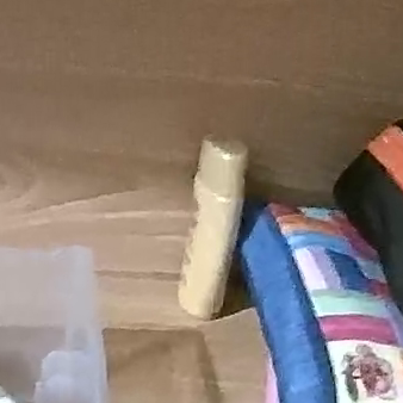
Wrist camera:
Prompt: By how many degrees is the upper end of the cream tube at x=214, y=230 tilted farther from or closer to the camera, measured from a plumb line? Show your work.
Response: Ends: upper x=227, y=138; lower x=198, y=320
Axis, lower to upper (right, down, forward): x=0.13, y=-0.90, z=-0.42
Up: x=0.15, y=-0.91, z=-0.40
Result: closer to the camera by 2 deg

